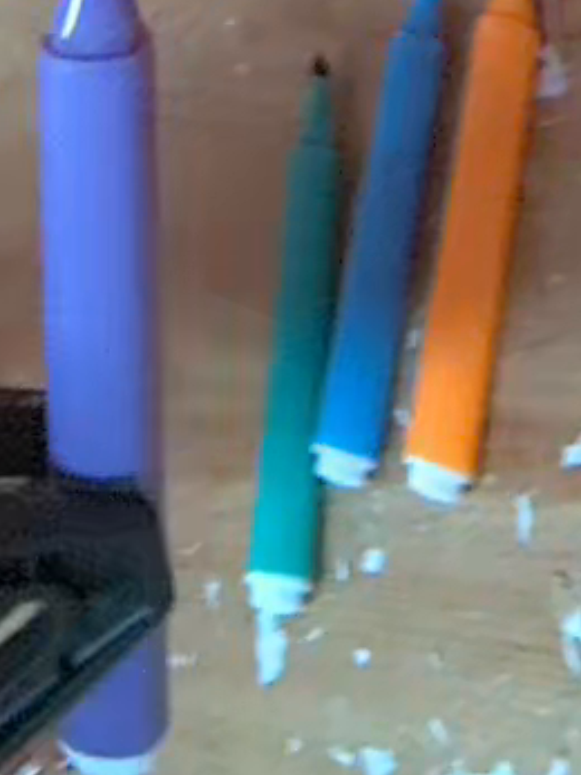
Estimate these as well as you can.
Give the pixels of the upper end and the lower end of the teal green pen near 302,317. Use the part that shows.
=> 327,60 and 274,613
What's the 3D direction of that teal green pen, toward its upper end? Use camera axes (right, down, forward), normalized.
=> x=0.12, y=-0.97, z=0.20
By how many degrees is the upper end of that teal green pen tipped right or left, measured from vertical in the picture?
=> 5° right
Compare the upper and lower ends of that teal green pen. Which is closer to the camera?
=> lower
